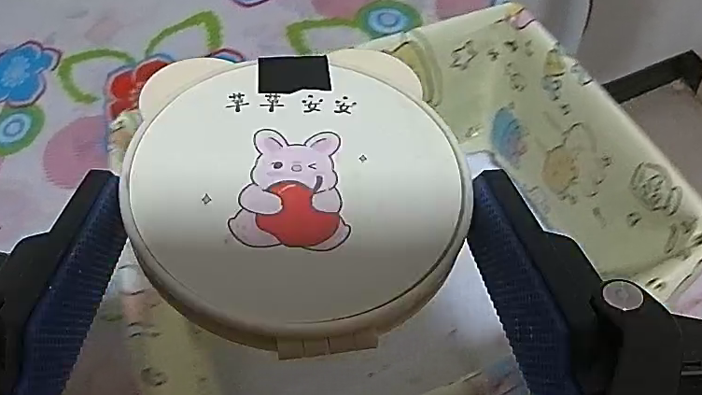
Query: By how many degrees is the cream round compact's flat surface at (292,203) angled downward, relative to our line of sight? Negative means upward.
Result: -35
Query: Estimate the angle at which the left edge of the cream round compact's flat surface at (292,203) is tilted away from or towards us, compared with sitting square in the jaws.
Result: 1° towards
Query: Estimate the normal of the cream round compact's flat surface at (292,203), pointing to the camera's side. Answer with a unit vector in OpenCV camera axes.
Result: (0.09, -0.58, -0.81)
